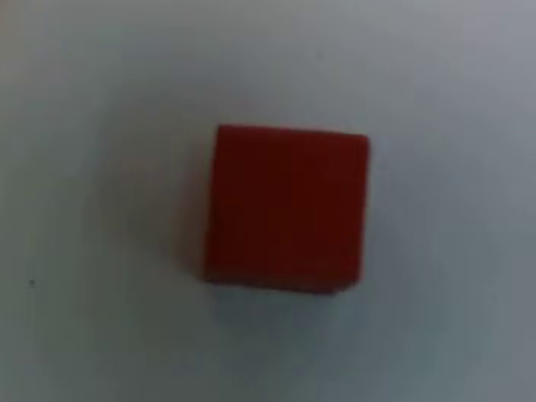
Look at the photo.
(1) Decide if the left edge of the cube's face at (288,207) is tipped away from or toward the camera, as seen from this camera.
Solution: Toward
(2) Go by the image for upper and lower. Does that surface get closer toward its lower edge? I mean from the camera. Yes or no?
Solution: Yes
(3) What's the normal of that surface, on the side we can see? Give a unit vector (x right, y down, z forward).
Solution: (0.12, -0.22, -0.97)
